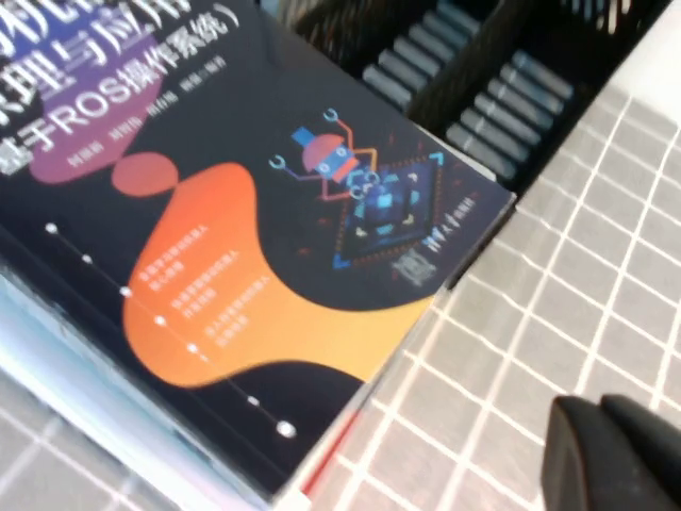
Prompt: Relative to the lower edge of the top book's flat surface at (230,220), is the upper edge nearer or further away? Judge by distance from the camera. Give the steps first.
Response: Normal (right, down, forward): [0.23, -0.48, -0.85]
Result: Further away.

